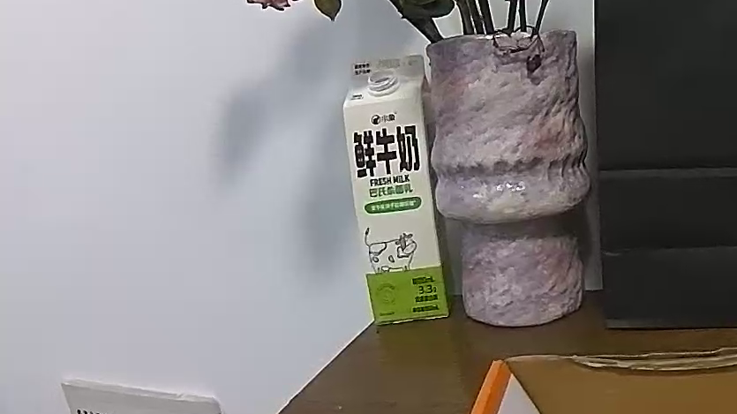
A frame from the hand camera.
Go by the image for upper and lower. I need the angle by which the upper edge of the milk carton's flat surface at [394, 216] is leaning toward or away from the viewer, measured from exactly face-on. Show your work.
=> Normal (right, down, forward): x=-0.24, y=0.18, z=-0.95
Result: 12 degrees toward the viewer
